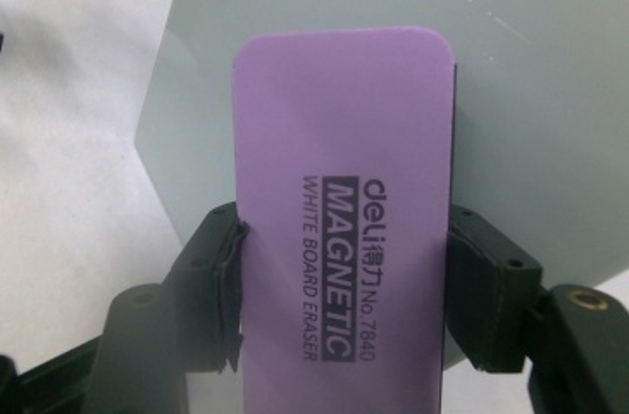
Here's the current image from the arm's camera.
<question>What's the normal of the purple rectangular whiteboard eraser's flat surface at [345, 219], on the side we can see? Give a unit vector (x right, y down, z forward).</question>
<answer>[-0.13, 0.11, -0.99]</answer>
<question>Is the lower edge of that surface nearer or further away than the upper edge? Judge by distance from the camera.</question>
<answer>further away</answer>
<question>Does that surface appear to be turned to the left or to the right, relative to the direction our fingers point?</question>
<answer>left</answer>
